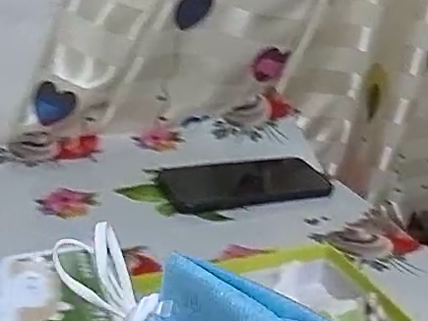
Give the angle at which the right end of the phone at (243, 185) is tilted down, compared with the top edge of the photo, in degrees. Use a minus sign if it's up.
-6
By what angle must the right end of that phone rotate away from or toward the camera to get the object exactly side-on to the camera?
turn it 26° toward the camera
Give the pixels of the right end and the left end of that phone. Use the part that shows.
(332, 176) and (155, 195)
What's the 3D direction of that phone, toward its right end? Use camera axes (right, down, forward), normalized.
x=0.92, y=-0.08, z=0.38
